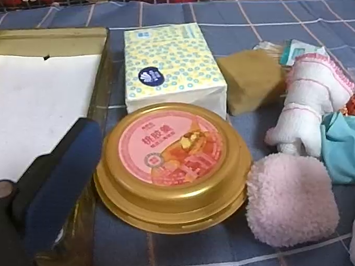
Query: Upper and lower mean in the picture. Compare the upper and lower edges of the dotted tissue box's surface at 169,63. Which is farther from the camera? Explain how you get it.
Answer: Normal (right, down, forward): x=-0.07, y=-0.67, z=-0.74
Result: Upper
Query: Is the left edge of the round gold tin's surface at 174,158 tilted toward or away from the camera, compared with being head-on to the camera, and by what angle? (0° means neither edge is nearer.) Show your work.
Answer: Normal (right, down, forward): x=-0.05, y=-0.70, z=-0.71
Result: 4 deg away
